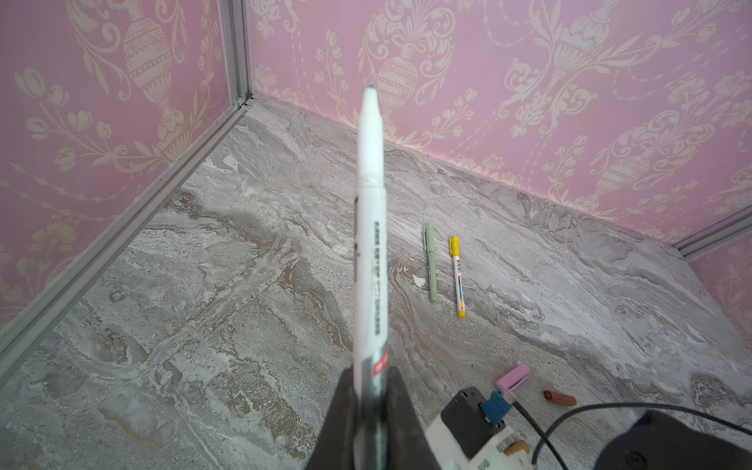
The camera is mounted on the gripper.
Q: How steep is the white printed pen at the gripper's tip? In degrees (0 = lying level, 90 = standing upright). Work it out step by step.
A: Ends: upper (369, 86); lower (372, 469)
Axis, lower to upper (right, down, forward): (-0.01, -1.00, 0.05)
Up: (0.28, -0.59, -0.76)
Result: 34 deg
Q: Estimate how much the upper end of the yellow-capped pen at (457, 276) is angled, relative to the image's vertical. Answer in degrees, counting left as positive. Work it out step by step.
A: Ends: upper (453, 236); lower (462, 318)
Result: 6
